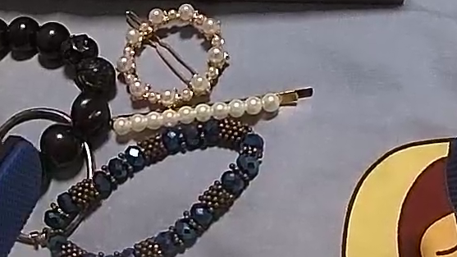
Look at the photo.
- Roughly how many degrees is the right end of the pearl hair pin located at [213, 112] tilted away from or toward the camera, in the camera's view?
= toward the camera by 4 deg
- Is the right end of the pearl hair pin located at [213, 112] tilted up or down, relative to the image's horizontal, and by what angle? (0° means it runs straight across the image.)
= up by 9 deg
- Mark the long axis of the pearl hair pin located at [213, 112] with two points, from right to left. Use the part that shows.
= [313, 95] and [112, 126]
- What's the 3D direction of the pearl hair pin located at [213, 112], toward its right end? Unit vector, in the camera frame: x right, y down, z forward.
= x=0.99, y=-0.16, z=-0.04
